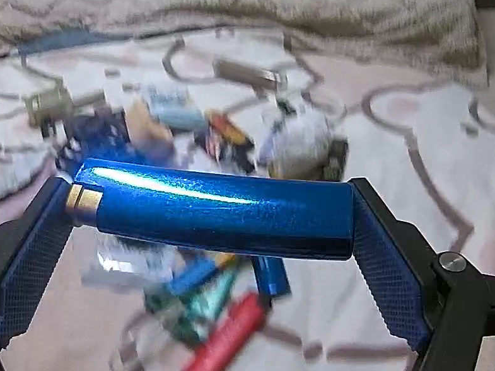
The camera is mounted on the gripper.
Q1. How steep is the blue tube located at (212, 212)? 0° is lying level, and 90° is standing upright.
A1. 9 degrees

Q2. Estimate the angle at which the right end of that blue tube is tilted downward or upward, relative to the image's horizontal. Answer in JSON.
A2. {"direction": "down", "degrees": 8}

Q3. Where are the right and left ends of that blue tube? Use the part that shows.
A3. (354, 226) and (71, 186)

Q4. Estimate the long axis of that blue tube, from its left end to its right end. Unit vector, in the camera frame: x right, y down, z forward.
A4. (0.99, 0.13, 0.02)

